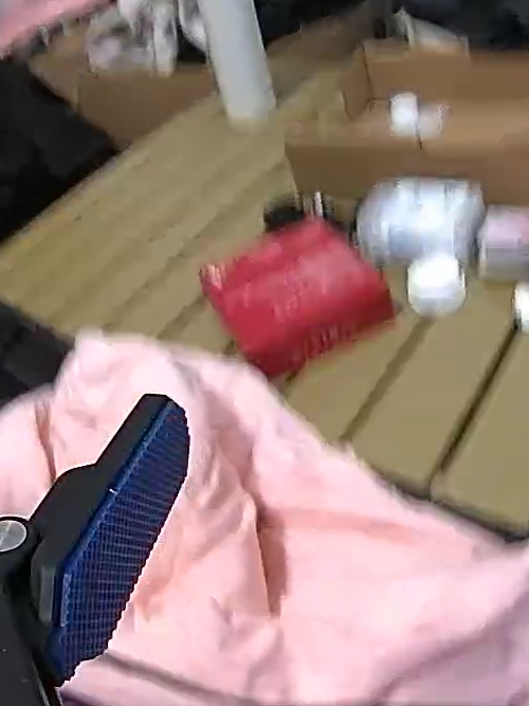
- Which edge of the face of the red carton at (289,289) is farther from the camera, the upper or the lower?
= upper
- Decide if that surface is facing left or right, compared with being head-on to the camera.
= left
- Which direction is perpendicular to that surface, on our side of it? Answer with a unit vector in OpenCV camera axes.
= x=-0.27, y=-0.68, z=-0.68
